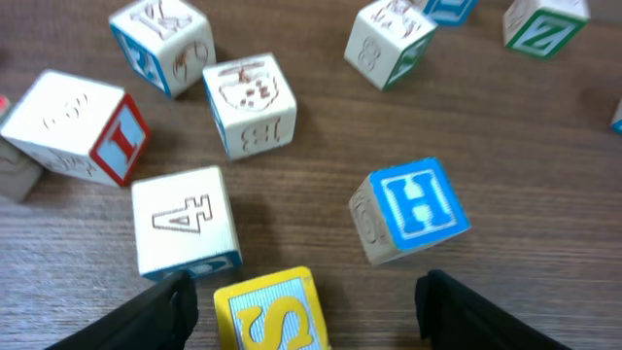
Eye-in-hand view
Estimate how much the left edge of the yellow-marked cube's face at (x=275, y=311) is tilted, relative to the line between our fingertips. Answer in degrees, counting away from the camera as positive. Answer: -5
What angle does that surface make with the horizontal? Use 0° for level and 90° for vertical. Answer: 2 degrees
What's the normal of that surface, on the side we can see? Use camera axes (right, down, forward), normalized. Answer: [0.09, -0.45, -0.89]
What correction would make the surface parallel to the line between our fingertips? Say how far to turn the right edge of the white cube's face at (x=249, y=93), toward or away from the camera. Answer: turn it 7 degrees toward the camera
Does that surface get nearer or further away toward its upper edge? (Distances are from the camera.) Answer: further away
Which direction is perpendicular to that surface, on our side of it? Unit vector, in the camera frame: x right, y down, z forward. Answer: [0.12, -0.41, -0.90]
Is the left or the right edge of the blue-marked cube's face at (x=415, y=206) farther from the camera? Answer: the right edge
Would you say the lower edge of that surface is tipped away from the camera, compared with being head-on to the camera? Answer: no
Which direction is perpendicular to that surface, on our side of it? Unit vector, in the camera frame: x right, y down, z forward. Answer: [0.13, -0.41, -0.91]
